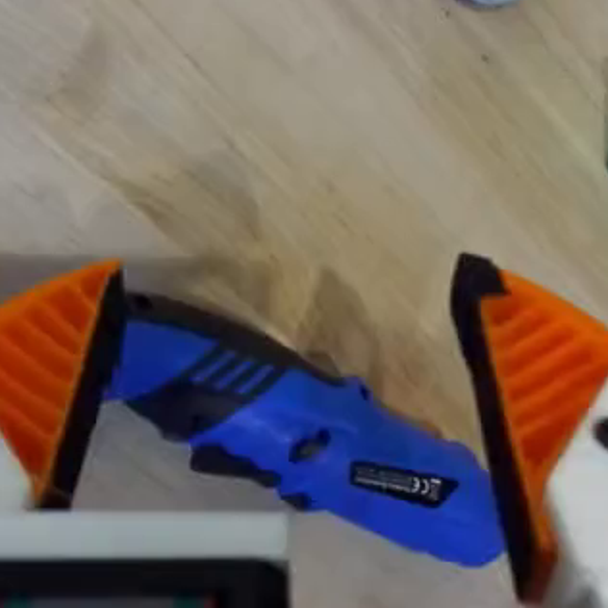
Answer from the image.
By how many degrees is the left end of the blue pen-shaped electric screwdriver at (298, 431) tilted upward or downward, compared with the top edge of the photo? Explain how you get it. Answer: Ends: left (106, 336); right (507, 534)
Result: up by 26°
